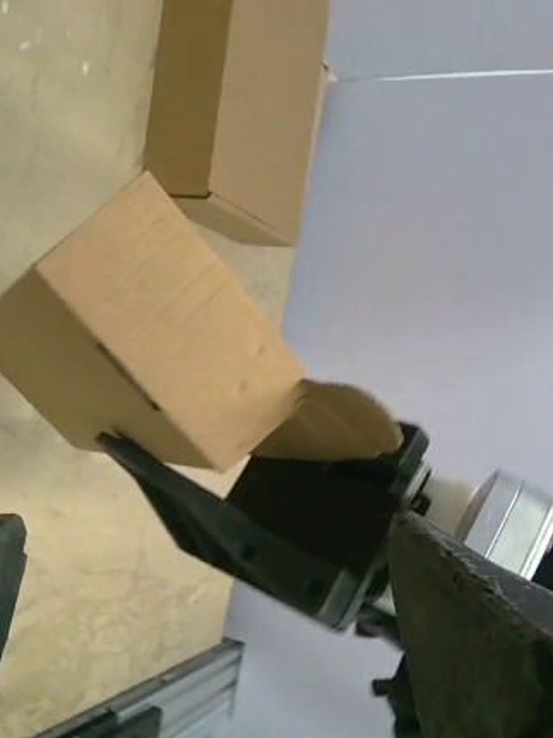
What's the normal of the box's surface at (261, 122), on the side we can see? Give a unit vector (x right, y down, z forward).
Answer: x=0.91, y=0.14, z=-0.39
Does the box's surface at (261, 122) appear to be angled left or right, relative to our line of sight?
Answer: Right.
